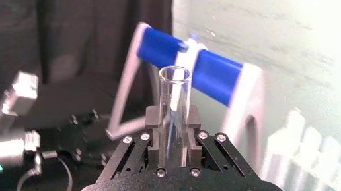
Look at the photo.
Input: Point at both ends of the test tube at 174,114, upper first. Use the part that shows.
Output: 175,66 and 172,168
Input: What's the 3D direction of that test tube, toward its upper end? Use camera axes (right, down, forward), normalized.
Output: x=0.04, y=-0.94, z=-0.34
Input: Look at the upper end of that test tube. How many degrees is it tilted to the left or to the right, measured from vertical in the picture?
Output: 2 degrees to the right
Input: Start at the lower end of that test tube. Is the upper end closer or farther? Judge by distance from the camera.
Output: closer
